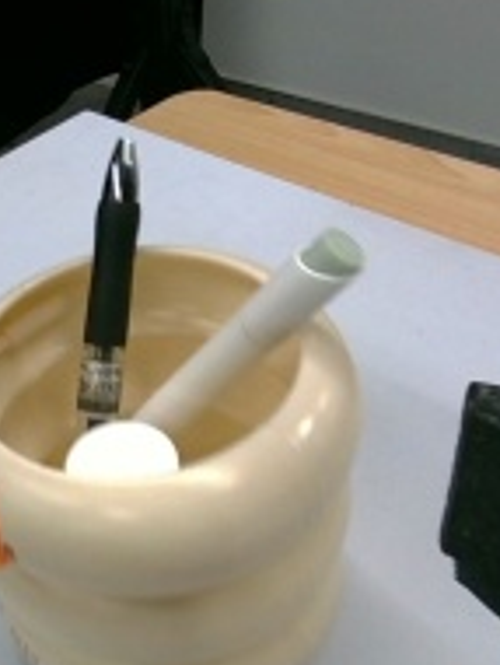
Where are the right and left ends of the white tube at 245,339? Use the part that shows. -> 353,242 and 145,429
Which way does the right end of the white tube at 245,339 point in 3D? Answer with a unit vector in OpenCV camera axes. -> [0.64, -0.59, -0.50]
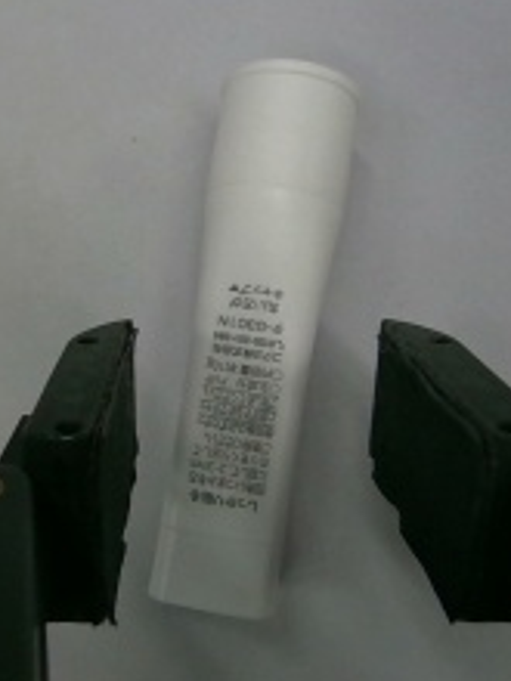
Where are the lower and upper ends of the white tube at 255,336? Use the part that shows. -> 211,610 and 299,61
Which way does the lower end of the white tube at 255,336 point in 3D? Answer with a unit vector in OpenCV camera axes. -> [-0.16, 0.99, -0.03]
